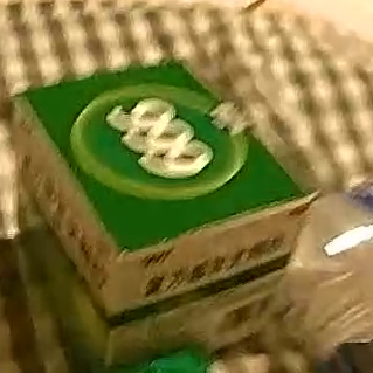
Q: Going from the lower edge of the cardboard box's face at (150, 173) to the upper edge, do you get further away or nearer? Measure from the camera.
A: Further away.
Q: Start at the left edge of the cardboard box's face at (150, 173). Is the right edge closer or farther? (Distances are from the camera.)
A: Farther.
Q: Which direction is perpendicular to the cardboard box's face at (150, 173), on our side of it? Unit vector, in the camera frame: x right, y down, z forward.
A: x=0.15, y=-0.73, z=-0.67
